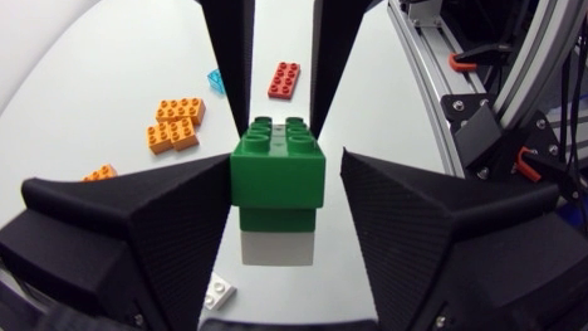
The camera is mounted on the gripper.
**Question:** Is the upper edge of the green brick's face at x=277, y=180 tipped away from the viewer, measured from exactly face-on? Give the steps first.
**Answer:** Normal (right, down, forward): (0.01, 0.32, -0.95)
Result: no

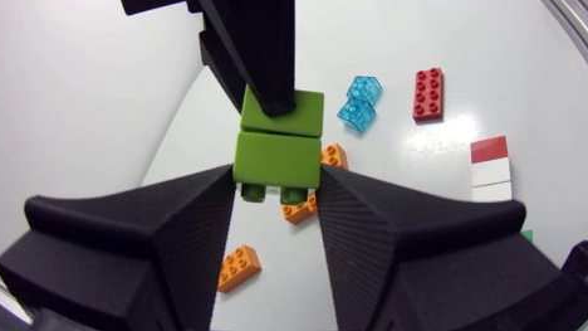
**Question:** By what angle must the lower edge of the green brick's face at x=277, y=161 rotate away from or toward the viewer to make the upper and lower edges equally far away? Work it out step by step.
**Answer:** Normal (right, down, forward): (0.10, -0.10, -0.99)
Result: turn it 6 degrees away from the viewer

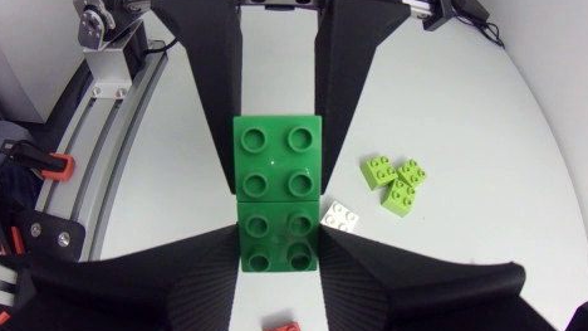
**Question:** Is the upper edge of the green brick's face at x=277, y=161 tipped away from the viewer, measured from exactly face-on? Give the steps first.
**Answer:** Normal (right, down, forward): (0.08, 0.19, -0.98)
Result: no

